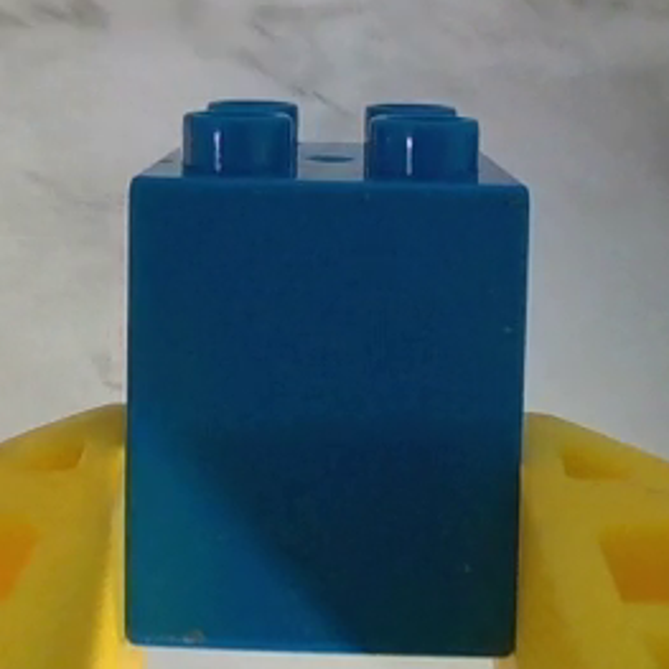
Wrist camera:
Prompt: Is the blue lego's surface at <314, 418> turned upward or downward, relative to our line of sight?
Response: down

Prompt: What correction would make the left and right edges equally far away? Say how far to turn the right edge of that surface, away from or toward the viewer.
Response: turn it 1° toward the viewer

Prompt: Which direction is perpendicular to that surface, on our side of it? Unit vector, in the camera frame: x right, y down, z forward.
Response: (0.03, 0.25, -0.97)

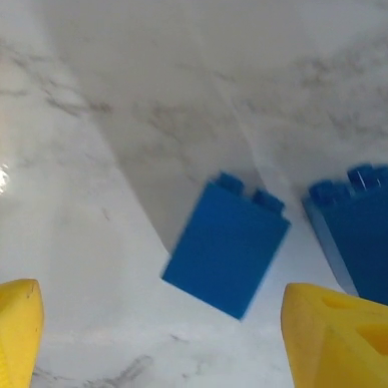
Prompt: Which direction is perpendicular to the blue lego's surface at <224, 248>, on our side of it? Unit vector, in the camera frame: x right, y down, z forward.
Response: (-0.07, 0.09, -0.99)

